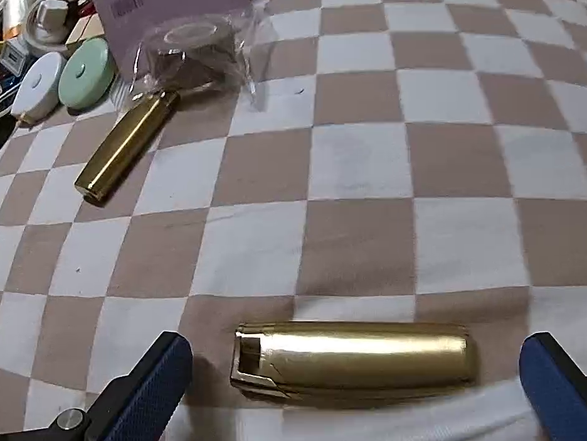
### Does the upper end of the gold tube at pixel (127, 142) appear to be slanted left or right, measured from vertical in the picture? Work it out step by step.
Ends: upper (172, 89); lower (85, 198)
Result: right

